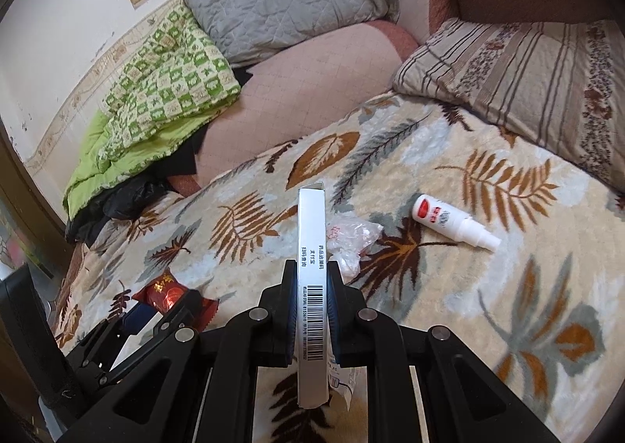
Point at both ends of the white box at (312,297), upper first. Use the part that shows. (310,183) and (313,409)
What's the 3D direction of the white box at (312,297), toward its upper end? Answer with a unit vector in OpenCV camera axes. (-0.02, -0.95, 0.32)
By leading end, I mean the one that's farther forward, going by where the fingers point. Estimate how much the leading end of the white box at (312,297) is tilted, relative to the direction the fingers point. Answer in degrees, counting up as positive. 53
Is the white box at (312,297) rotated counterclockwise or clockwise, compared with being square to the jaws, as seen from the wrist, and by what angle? 1 degree counterclockwise
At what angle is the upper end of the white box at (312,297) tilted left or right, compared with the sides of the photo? 1 degree left
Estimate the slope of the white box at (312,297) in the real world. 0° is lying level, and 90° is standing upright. 25 degrees
